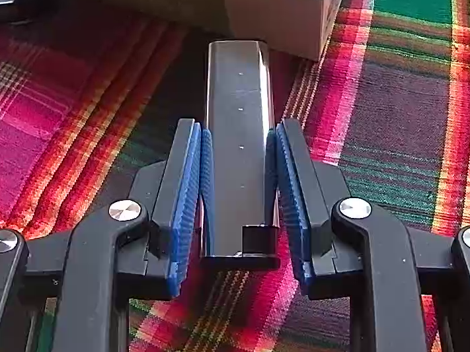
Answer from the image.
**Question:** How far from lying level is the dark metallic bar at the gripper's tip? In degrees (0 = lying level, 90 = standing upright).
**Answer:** 1°.

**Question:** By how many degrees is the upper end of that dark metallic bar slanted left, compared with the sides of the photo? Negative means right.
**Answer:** -1

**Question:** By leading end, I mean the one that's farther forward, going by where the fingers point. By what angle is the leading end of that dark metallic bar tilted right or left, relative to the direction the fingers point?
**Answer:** 2° right.

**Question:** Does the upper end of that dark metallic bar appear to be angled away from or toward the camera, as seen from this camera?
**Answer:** Away.

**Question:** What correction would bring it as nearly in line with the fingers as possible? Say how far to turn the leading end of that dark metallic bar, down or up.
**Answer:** Turn it 33° down.

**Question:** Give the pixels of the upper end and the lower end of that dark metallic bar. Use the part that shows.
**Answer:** (x=241, y=40) and (x=237, y=269)

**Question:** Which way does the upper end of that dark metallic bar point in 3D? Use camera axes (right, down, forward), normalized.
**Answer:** x=0.02, y=-0.93, z=0.37

